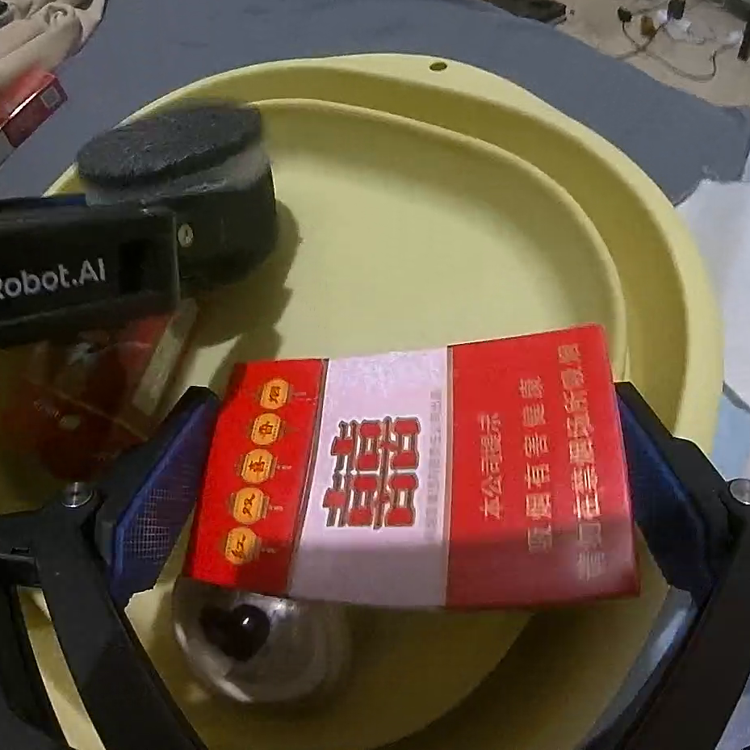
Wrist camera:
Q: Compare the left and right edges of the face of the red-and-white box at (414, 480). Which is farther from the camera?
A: the left edge
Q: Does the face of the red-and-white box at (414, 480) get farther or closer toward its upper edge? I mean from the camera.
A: farther
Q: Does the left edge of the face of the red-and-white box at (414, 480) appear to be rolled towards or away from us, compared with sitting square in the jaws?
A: away from us
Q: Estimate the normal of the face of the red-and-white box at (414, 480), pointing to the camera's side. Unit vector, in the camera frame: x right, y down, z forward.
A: (-0.25, -0.45, -0.86)
